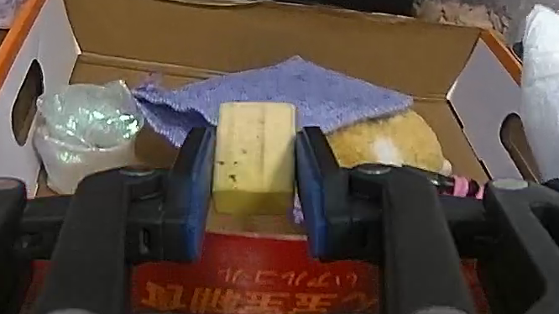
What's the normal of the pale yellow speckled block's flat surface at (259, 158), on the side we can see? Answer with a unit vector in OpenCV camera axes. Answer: (0.03, -0.57, -0.82)
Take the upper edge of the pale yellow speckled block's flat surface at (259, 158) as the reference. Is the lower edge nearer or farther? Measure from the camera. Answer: Nearer
